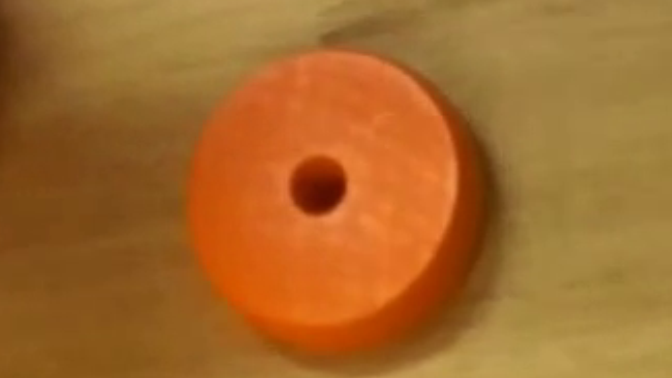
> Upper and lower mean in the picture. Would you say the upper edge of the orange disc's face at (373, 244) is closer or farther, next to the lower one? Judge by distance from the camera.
farther
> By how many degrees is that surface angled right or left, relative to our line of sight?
16° left
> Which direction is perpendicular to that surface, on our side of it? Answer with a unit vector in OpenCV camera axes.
(-0.29, -0.32, -0.90)
